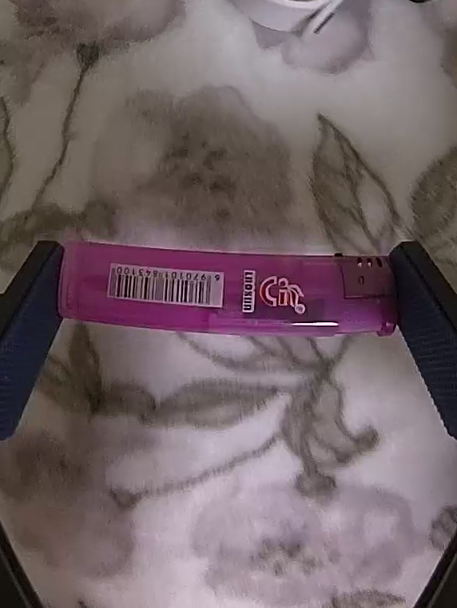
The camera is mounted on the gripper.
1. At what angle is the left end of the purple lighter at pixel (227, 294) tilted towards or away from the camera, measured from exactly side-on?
towards by 1°
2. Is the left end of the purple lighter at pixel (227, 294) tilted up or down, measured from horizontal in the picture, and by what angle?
up by 3°
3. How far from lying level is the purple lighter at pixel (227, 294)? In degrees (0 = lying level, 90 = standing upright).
2°
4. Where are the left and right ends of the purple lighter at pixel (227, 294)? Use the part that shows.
(59, 278) and (395, 296)
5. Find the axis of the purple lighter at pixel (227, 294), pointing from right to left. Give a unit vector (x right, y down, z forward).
x=-1.00, y=-0.06, z=-0.02
